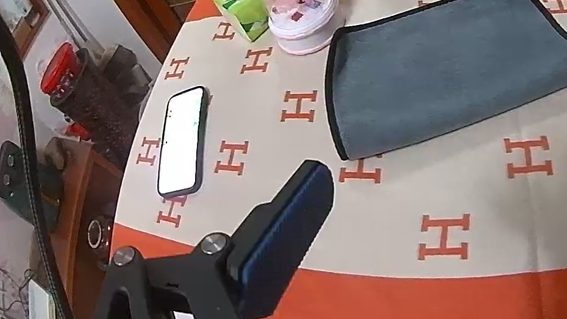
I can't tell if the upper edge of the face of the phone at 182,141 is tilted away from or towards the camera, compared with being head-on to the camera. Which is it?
Away from the camera

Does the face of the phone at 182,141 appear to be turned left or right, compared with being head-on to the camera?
Left

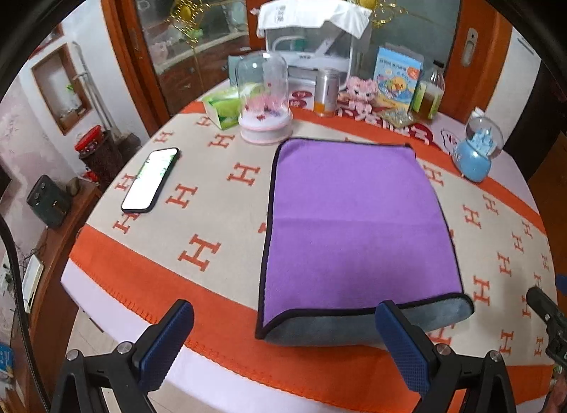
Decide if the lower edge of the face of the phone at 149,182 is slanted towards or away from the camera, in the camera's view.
Towards the camera

